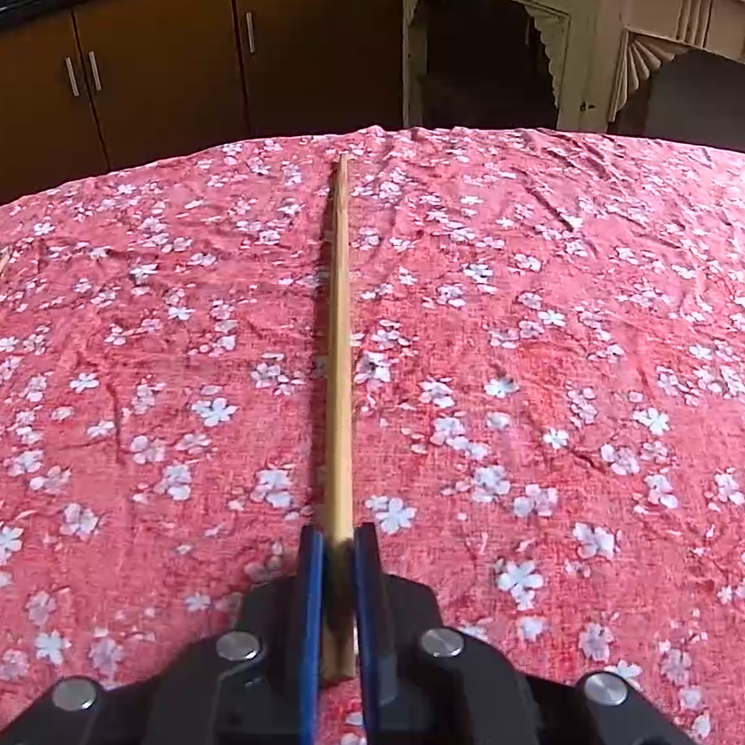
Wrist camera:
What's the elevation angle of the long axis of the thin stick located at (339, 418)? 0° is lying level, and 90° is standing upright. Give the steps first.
Ends: upper (340, 155); lower (338, 680)
Axis, lower to upper (right, down, forward): [-0.04, -0.71, 0.71]
Up: [0.02, -0.70, -0.72]
Result: 1°
